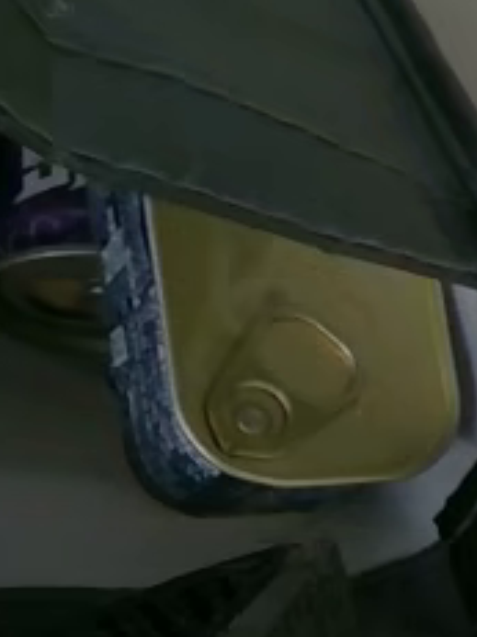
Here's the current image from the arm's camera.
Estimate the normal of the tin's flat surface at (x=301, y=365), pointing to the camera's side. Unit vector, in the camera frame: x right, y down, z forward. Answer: [0.20, -0.37, -0.90]
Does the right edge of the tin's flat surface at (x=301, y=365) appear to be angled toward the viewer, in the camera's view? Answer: no
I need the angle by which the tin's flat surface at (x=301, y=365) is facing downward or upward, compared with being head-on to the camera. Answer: up by 21°
